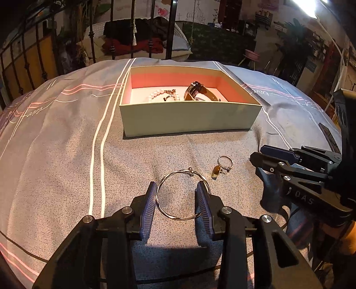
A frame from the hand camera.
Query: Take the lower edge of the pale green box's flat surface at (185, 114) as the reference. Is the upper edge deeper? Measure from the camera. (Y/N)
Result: N
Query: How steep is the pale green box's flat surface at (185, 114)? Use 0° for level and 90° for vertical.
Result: 89 degrees
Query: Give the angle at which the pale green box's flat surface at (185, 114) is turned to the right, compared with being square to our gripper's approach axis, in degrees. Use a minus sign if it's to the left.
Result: 15
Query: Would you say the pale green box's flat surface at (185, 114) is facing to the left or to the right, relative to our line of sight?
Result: right
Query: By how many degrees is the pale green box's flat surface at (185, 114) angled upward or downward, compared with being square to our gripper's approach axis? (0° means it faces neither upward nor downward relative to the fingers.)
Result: 35 degrees down
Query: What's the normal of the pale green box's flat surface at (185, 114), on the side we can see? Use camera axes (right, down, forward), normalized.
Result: x=0.21, y=0.72, z=-0.66
